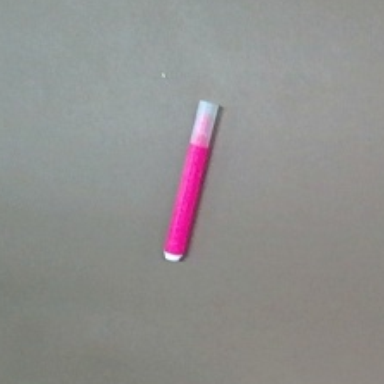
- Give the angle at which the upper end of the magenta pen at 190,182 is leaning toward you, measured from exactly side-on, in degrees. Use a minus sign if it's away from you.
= 5
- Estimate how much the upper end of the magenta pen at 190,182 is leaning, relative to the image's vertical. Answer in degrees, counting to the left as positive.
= -13
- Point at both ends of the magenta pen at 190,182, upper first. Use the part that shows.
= 210,102 and 172,261
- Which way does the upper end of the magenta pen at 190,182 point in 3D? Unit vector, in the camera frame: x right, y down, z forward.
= (0.24, -0.97, -0.10)
